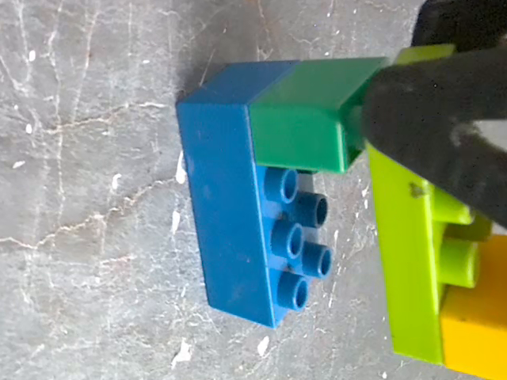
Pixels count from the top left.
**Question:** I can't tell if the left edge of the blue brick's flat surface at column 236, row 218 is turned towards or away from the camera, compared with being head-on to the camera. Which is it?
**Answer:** away

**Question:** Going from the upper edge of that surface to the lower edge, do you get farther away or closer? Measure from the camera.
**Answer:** farther away

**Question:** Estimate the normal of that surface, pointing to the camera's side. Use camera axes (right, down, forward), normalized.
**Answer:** [-0.42, 0.44, -0.80]

